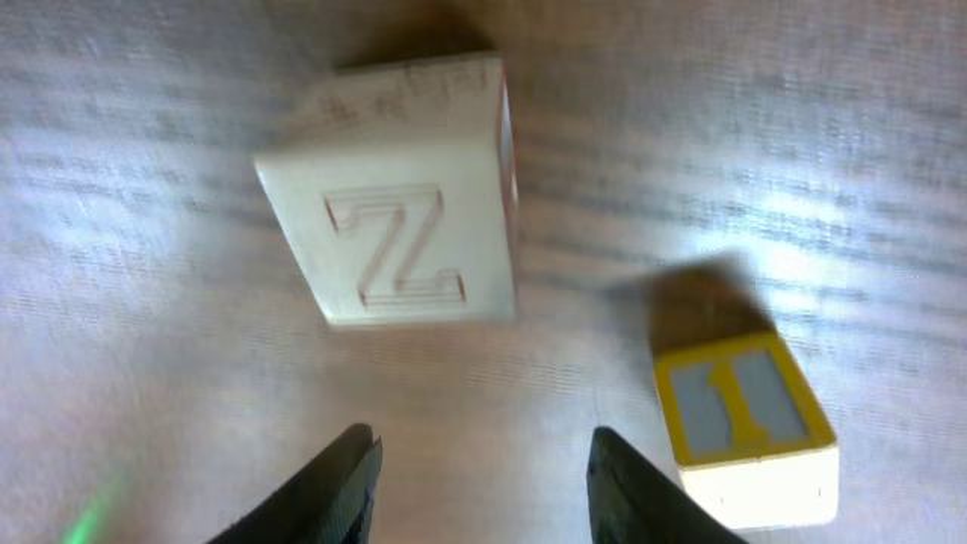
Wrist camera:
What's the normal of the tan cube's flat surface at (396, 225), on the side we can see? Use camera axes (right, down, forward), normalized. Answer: [-0.03, 0.64, -0.77]
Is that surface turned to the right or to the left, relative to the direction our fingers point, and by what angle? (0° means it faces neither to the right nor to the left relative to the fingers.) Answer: 2 degrees left
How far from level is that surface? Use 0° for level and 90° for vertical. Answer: 2 degrees
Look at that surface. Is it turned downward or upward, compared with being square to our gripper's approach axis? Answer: down
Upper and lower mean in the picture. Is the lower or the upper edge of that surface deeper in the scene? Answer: lower
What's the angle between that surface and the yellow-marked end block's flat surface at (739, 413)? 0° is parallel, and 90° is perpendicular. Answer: 88 degrees
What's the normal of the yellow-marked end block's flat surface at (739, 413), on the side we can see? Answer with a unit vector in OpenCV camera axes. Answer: [-0.38, -0.70, -0.60]
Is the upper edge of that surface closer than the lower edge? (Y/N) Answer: N
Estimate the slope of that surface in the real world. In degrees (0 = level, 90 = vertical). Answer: 89 degrees
